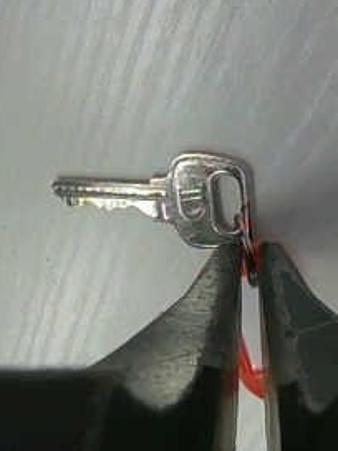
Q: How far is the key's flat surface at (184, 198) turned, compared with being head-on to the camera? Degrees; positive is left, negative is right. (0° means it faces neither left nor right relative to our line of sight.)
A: 24
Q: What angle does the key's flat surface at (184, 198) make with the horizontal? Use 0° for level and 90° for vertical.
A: 1°.
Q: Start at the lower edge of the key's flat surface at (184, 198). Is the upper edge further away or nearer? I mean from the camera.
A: Nearer.
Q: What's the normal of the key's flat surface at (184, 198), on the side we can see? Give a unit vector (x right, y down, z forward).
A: [-0.39, 0.48, -0.79]
